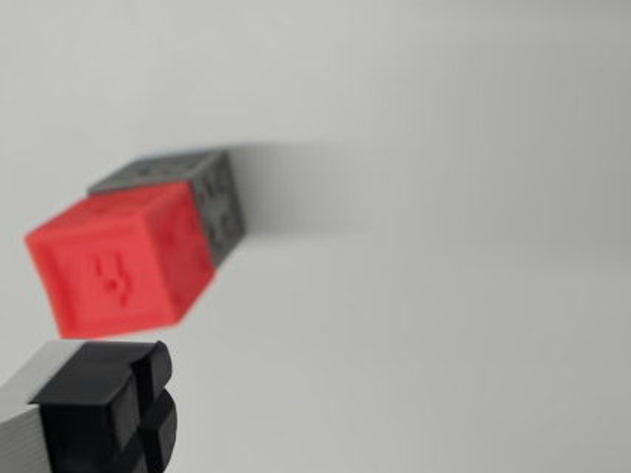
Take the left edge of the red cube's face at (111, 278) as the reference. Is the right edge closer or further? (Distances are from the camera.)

Closer

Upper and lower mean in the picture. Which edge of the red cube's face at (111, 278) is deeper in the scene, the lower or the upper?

Lower

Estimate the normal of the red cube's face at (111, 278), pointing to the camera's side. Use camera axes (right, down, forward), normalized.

(-0.22, 0.34, -0.92)

